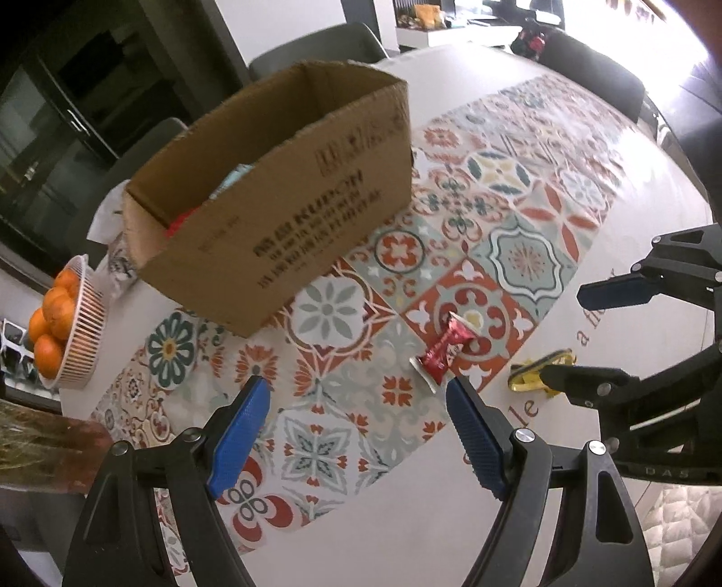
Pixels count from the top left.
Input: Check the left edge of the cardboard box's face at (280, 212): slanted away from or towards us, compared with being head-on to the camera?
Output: Towards us.
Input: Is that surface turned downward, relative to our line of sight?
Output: Yes.
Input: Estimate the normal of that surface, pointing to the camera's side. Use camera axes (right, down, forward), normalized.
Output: x=0.64, y=0.67, z=-0.38
